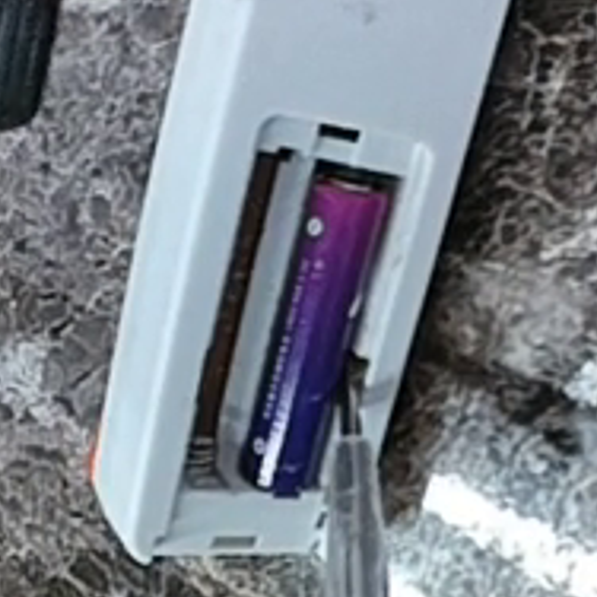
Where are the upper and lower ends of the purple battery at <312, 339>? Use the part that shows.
<355, 185> and <271, 494>
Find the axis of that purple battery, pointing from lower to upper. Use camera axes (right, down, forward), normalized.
[0.25, -0.93, -0.26]
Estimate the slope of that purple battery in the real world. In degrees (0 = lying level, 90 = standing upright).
1°.
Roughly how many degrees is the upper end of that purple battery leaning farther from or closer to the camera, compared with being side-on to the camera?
Closer by 17°.
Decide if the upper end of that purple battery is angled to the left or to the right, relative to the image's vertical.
Right.
